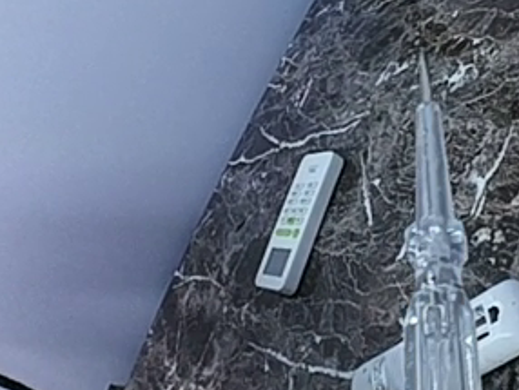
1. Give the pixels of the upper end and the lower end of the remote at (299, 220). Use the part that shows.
(327, 150) and (271, 291)
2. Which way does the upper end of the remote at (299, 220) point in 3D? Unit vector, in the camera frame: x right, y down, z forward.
(0.39, -0.90, 0.21)
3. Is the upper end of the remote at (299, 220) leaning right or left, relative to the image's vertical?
right
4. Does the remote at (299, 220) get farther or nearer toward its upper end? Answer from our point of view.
farther
